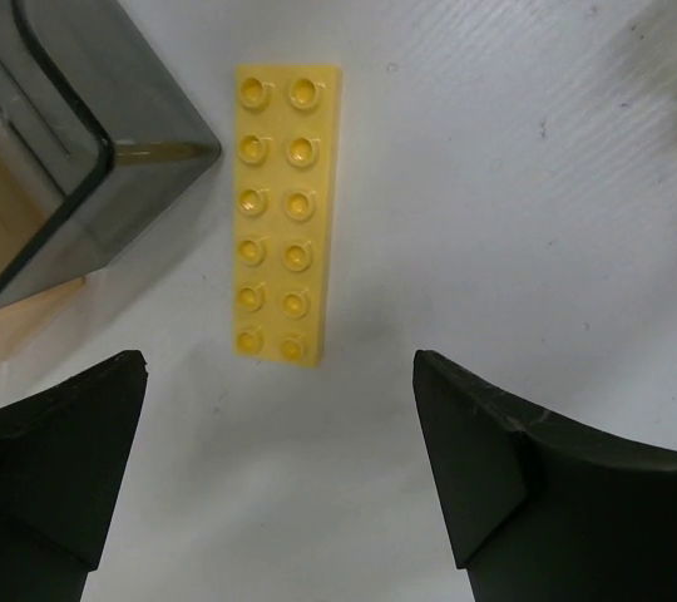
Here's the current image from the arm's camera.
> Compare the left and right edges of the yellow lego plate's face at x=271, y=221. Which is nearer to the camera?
The right edge
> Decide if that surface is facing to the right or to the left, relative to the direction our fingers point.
To the left
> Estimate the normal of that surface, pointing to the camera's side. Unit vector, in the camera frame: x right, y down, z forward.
(-0.25, 0.26, -0.93)
